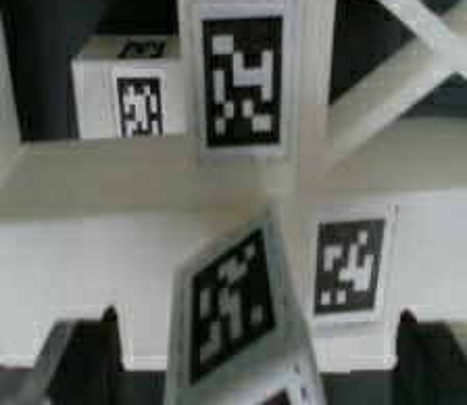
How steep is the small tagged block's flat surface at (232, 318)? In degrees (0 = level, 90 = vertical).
86 degrees
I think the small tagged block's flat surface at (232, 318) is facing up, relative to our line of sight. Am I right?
yes
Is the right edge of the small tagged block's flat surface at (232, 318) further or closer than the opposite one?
closer
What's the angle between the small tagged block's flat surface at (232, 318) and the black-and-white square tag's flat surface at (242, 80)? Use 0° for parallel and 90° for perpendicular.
86 degrees
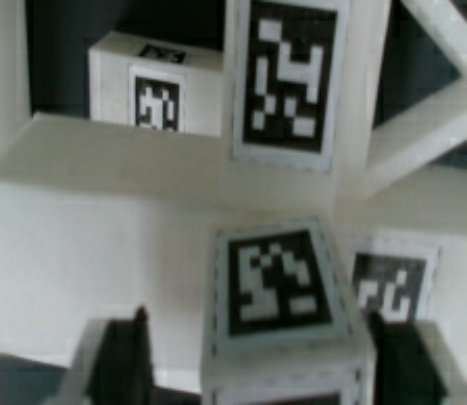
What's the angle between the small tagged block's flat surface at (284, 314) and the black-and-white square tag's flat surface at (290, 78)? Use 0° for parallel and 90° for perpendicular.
89 degrees
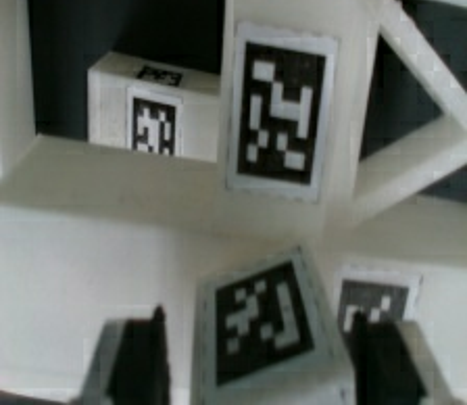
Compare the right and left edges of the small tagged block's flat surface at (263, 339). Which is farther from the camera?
left
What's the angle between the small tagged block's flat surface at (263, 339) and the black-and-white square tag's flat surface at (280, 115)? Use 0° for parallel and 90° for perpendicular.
90 degrees
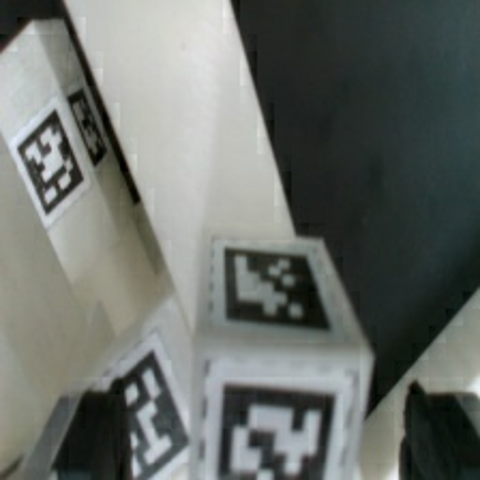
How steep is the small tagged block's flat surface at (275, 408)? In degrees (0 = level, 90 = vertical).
0 degrees
